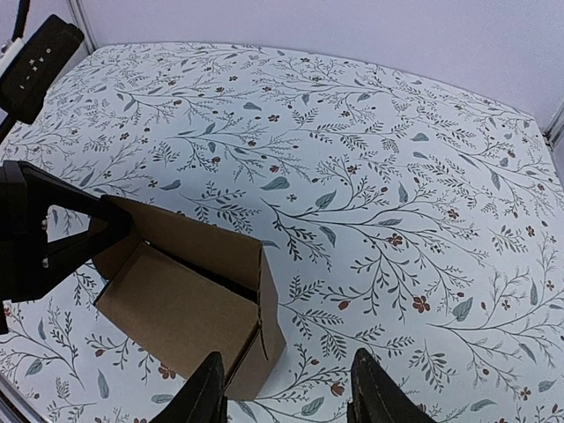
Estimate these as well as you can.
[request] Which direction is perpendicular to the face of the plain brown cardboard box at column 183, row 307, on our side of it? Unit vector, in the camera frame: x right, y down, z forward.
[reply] x=-0.11, y=-0.55, z=-0.83
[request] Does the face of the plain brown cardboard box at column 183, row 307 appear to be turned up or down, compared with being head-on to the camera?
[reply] up
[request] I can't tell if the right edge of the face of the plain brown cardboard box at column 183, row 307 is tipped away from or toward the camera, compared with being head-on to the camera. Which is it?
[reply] toward
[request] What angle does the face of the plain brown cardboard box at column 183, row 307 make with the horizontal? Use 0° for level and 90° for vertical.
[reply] 5°
